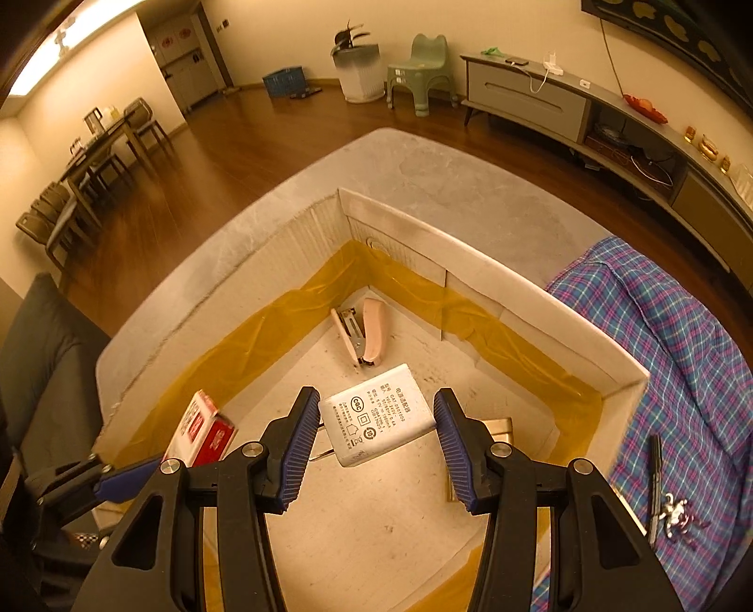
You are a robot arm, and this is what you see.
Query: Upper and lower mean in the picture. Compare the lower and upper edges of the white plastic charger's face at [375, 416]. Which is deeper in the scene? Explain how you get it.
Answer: Normal (right, down, forward): (-0.12, -0.58, -0.81)
Result: Upper.
